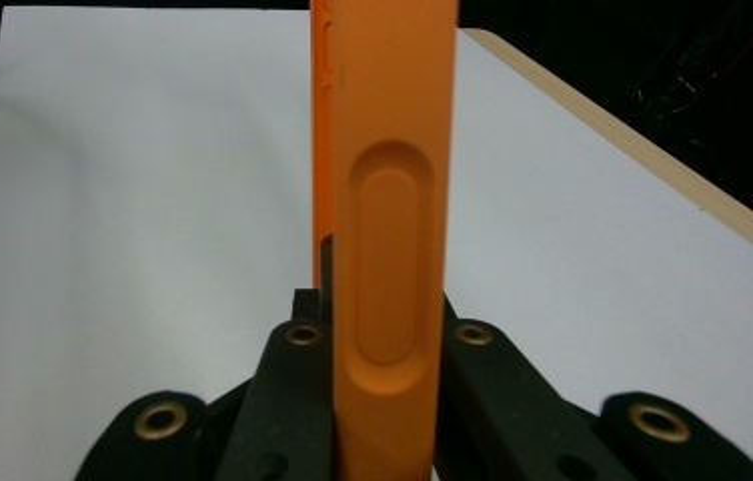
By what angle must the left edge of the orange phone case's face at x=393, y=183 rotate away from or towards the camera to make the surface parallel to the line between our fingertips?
turn it towards the camera by 1 degree
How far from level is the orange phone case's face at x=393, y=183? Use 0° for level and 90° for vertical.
62 degrees
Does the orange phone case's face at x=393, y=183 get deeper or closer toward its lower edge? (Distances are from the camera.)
deeper
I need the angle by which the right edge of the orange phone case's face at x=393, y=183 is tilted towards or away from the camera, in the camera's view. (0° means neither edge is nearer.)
away by 8 degrees
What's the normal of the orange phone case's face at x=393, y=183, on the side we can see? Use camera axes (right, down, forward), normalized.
x=0.09, y=0.30, z=-0.95
